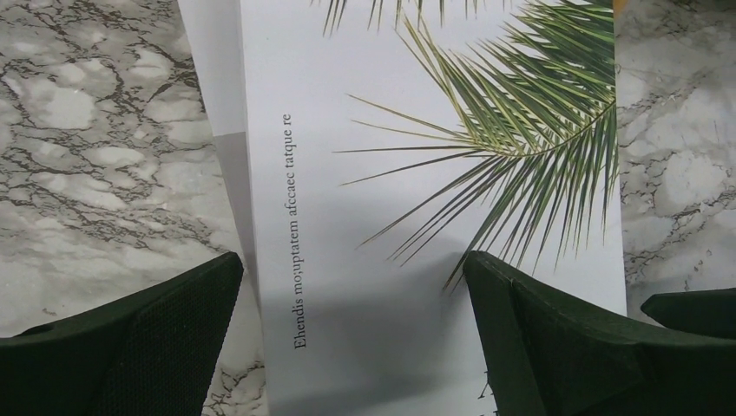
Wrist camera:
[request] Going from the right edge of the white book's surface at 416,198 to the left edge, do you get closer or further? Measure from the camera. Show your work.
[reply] Normal (right, down, forward): x=0.31, y=-0.02, z=-0.95
Result: closer
